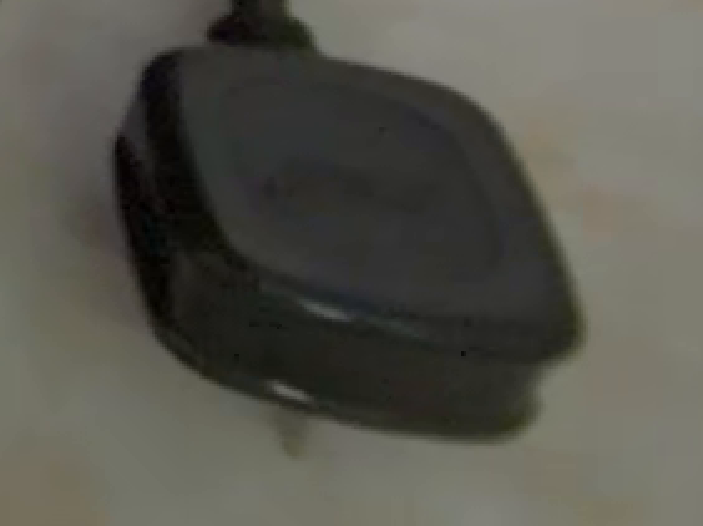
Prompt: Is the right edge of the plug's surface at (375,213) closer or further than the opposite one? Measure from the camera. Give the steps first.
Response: Normal (right, down, forward): (0.27, -0.53, -0.80)
Result: further

